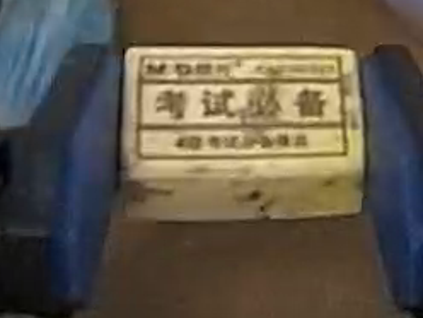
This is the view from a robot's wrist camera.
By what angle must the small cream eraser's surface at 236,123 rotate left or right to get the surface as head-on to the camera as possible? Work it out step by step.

Normal (right, down, forward): (0.02, -0.60, -0.80)
Result: Turn it 2 deg left

